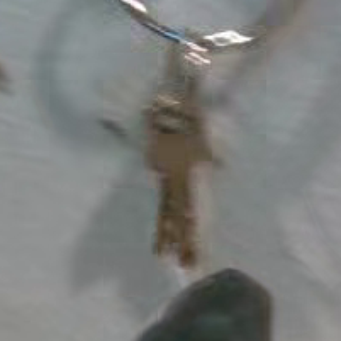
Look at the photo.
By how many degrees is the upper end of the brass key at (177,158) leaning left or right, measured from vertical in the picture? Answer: Right by 1 degree
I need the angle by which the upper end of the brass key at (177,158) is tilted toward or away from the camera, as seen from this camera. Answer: Toward by 15 degrees
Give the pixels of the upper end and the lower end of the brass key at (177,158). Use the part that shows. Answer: (179,45) and (175,267)
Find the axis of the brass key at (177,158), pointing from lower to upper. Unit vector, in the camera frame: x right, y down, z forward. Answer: x=0.03, y=-0.96, z=-0.27
